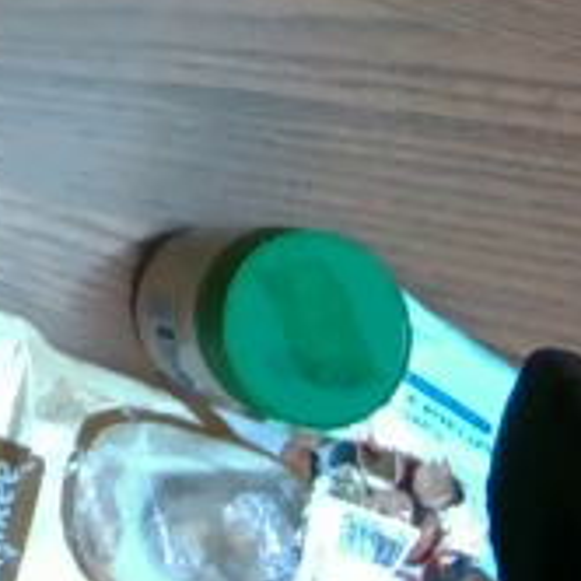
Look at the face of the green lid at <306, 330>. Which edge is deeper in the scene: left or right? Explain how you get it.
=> Normal (right, down, forward): [0.44, 0.06, -0.90]
Result: the right edge
